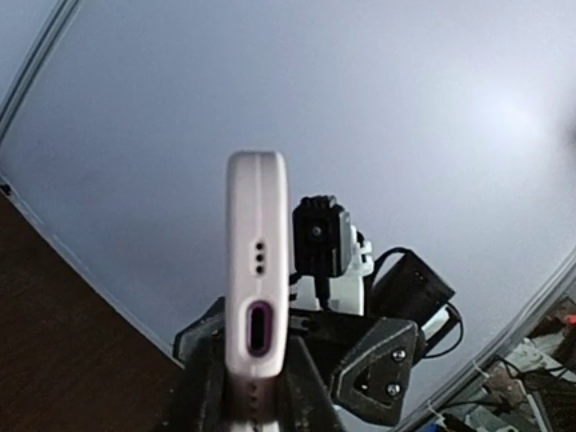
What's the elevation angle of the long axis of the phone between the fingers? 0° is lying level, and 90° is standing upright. 46 deg
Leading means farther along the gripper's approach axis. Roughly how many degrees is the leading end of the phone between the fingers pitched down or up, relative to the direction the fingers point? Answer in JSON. {"direction": "up", "degrees": 47}
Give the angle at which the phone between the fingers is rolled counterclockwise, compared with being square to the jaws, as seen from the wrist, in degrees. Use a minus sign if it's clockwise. -3
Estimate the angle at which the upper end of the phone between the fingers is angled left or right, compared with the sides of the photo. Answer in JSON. {"direction": "right", "degrees": 3}
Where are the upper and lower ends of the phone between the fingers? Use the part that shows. x=263, y=152 and x=250, y=428
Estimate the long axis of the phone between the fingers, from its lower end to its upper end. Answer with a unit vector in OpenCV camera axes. x=0.02, y=-0.99, z=0.12
